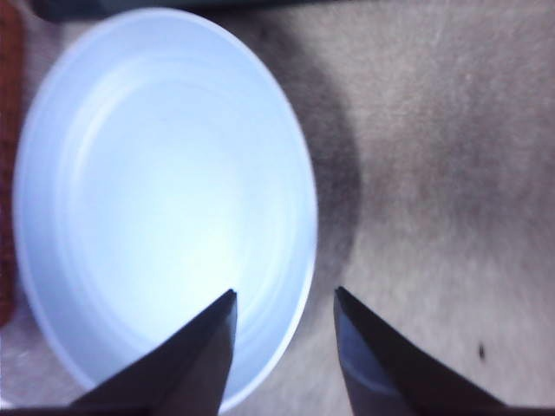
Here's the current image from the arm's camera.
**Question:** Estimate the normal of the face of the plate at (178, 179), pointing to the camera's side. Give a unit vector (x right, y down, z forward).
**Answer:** x=-0.46, y=0.03, z=-0.89

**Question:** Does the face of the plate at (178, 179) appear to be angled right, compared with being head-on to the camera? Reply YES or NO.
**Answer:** NO

